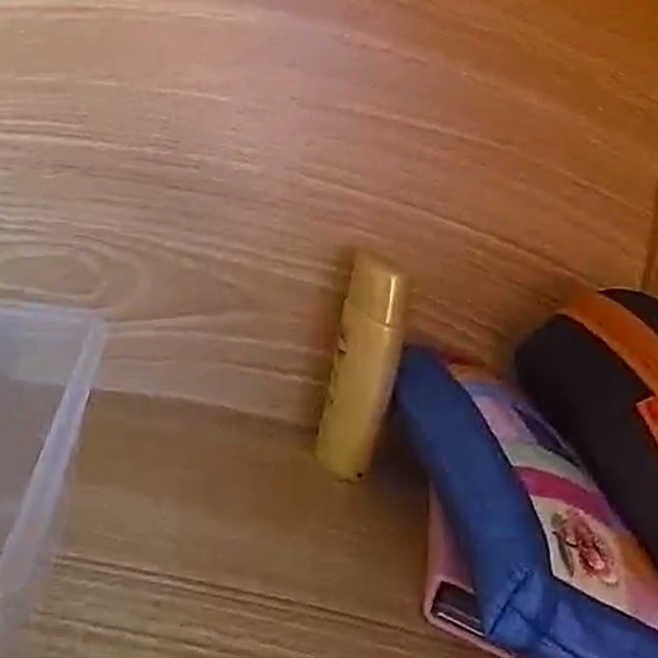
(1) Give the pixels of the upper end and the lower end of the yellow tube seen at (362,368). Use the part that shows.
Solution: (380,258) and (337,479)
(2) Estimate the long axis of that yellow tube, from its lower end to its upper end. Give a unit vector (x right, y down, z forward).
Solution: (0.22, -0.95, -0.24)
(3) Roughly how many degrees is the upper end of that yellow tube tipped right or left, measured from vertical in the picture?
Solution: Right by 11 degrees
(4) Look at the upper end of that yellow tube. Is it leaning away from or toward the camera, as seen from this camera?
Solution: Toward the camera
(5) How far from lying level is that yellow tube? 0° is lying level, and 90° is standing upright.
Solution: 89 degrees
